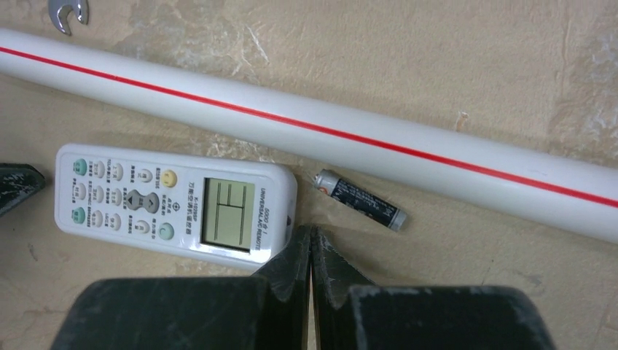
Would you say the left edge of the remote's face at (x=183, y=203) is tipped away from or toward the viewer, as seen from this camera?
Away from the viewer.
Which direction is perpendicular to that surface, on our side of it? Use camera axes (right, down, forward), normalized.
x=-0.26, y=0.04, z=-0.96
